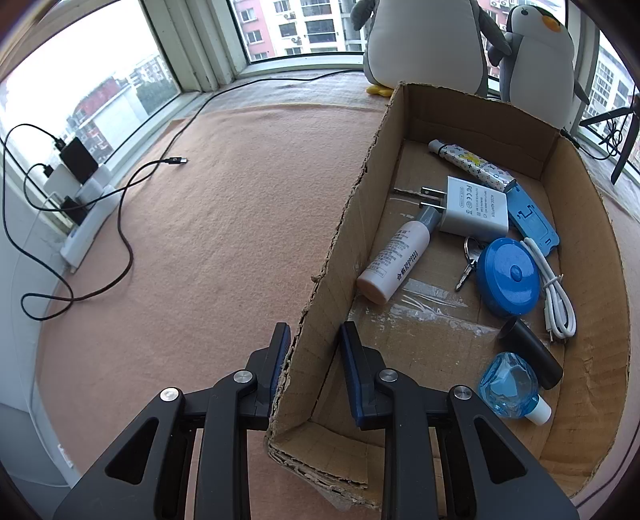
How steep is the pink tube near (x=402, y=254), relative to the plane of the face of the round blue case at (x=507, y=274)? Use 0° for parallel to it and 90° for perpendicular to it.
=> 8°.
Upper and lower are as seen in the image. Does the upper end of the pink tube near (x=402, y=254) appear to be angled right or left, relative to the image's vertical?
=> Right.
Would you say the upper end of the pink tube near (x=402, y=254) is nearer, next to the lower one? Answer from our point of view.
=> No.
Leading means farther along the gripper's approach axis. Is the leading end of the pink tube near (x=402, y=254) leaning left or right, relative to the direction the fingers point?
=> Right.
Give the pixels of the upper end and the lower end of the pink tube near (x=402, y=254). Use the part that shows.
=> (x=435, y=208) and (x=367, y=299)
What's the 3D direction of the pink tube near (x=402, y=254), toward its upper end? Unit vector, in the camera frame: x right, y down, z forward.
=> (0.65, -0.66, 0.38)
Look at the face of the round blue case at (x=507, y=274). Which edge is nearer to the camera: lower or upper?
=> Lower.
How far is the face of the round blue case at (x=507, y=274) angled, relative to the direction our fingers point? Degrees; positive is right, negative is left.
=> -8
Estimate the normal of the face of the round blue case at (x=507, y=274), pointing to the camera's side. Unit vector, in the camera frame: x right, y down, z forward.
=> (-0.09, -0.39, -0.92)
